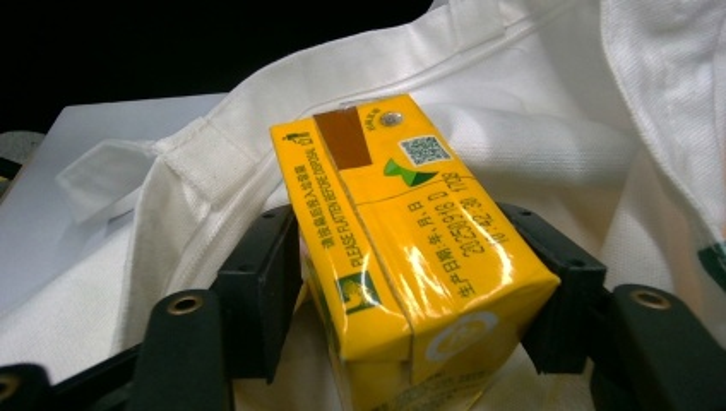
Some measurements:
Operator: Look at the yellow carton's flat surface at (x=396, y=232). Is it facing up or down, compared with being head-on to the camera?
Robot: Up
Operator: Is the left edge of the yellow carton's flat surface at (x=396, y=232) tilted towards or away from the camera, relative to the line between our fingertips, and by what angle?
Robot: Away by 1°
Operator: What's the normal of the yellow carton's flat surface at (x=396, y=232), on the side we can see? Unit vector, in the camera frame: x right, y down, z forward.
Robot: (-0.01, -0.57, -0.82)
